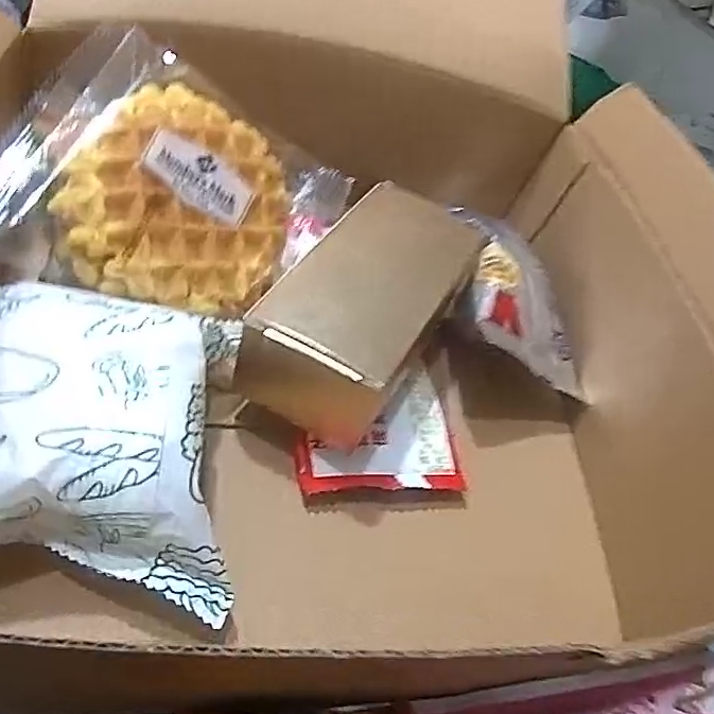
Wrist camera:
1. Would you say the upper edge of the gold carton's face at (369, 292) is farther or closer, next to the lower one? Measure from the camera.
Farther
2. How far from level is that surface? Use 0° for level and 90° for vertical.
2°
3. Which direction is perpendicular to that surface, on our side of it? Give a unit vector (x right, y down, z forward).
x=0.30, y=-0.61, z=-0.73
